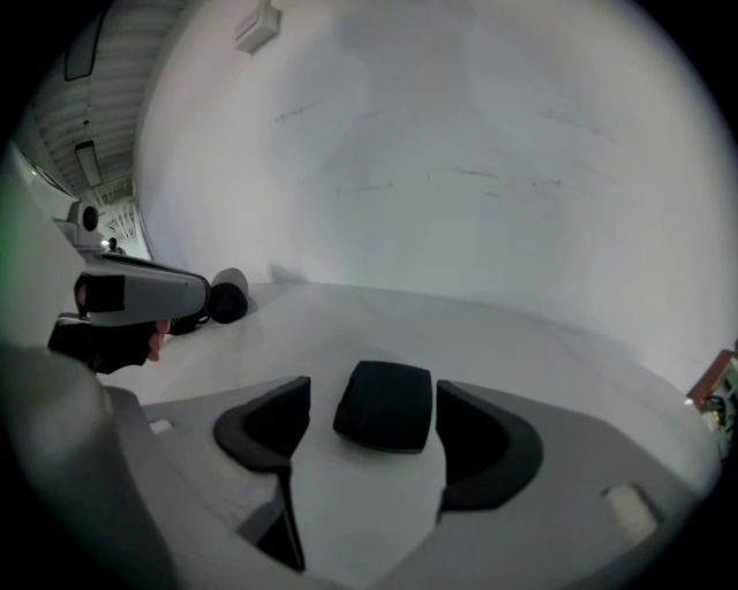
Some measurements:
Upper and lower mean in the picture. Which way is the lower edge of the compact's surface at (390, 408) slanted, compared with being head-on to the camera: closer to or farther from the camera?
Closer to the camera
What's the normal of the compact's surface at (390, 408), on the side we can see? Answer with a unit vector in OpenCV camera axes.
[-0.09, -0.85, -0.52]
